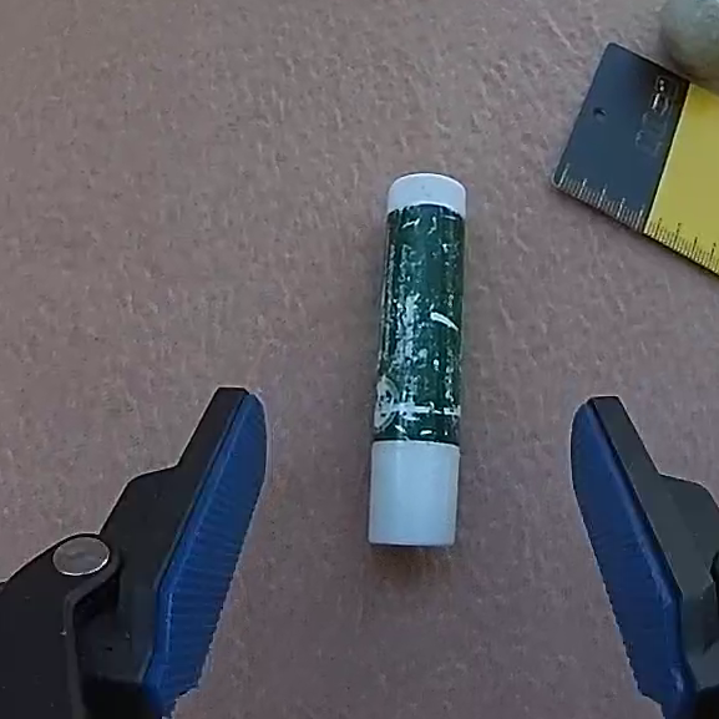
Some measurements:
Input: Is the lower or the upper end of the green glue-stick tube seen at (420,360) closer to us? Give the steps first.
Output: Ends: lower (414,546); upper (425,173)
Axis, upper to lower (right, down, forward): (-0.05, 0.97, -0.22)
Result: The lower end.
